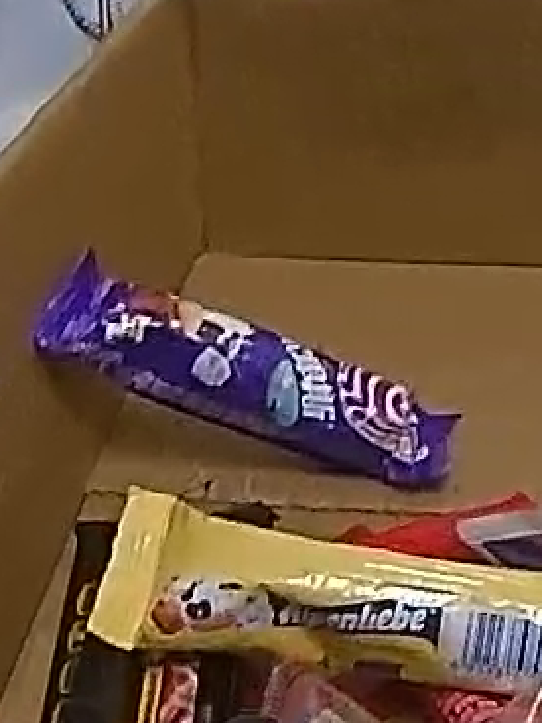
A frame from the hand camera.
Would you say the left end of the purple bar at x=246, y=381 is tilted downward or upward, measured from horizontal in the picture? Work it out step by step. Ends: left x=40, y=301; right x=455, y=459
Result: Upward
